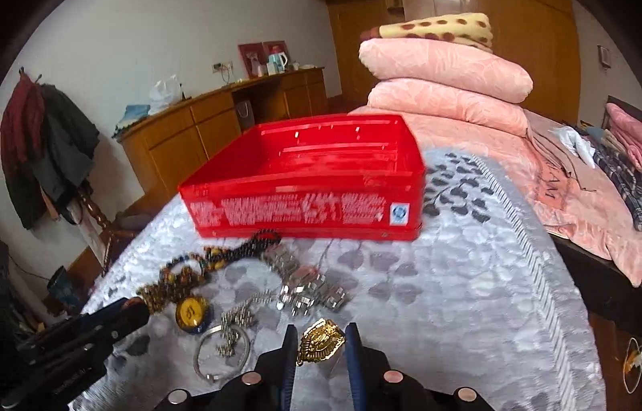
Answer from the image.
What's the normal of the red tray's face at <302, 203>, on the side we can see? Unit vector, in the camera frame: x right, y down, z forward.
x=-0.19, y=0.53, z=-0.82
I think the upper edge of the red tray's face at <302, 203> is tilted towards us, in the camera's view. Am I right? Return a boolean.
true
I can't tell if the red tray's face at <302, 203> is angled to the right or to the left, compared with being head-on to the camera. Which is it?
to the left
